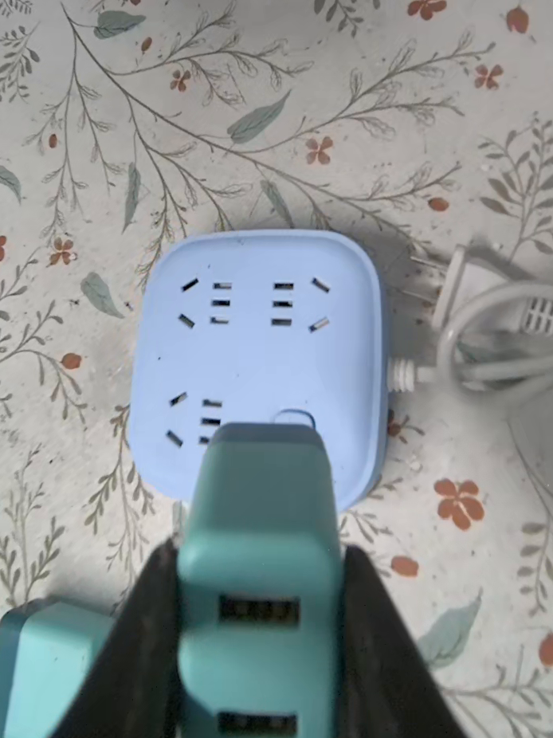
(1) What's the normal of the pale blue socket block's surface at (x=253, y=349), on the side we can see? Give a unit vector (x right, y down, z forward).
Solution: (-0.30, -0.08, -0.95)
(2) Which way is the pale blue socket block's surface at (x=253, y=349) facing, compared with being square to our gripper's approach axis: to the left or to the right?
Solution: Left.
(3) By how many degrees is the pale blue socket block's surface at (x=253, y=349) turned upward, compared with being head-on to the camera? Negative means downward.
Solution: 7
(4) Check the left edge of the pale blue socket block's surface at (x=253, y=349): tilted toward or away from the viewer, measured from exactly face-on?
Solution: Away.
